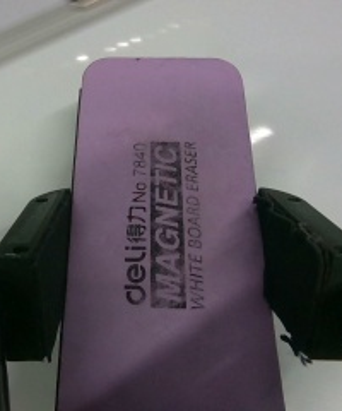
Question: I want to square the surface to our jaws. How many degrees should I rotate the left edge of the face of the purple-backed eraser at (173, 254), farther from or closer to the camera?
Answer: 0°

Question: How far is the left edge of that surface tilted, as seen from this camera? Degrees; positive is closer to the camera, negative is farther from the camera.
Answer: 7

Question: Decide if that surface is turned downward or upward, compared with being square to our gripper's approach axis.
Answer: up

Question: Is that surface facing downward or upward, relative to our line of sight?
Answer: up

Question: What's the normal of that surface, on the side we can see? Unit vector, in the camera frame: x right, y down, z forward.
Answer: x=0.11, y=-0.35, z=-0.93

